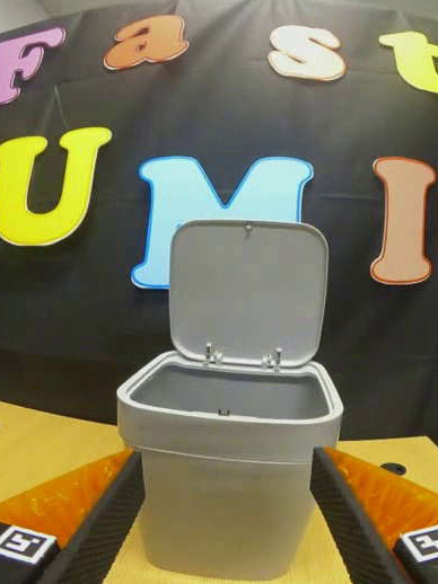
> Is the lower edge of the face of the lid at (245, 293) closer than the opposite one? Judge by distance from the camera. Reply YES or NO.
NO
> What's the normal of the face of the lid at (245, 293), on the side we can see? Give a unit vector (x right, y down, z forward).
[-0.14, 0.23, -0.96]
